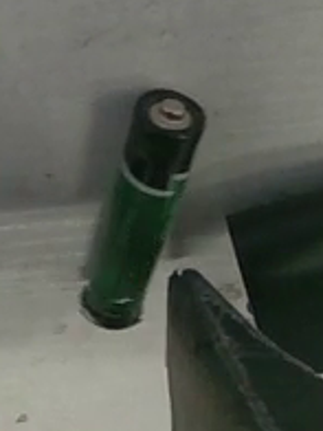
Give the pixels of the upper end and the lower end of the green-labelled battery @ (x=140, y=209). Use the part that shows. (x=177, y=92) and (x=104, y=327)
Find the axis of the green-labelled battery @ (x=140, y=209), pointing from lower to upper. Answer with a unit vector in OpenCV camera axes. (0.23, -0.70, -0.68)
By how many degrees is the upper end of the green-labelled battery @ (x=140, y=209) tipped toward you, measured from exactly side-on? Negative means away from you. 44
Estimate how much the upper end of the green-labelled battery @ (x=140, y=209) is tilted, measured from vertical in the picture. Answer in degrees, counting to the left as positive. -17
